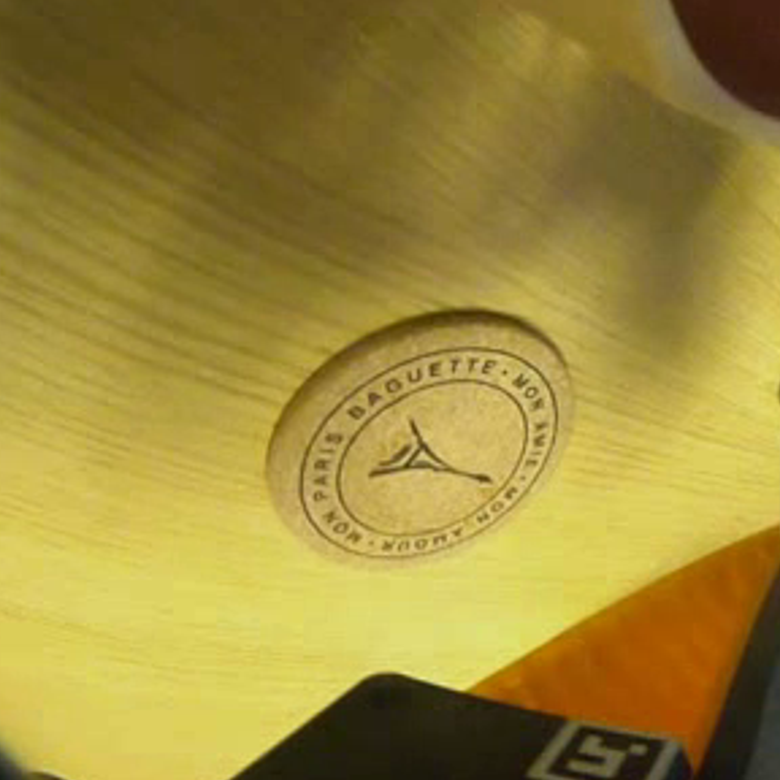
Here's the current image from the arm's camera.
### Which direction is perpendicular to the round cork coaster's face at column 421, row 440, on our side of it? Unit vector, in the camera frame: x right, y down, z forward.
x=0.46, y=0.53, z=-0.71

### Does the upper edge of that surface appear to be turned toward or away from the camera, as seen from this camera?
Toward.

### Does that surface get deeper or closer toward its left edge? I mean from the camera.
Closer.

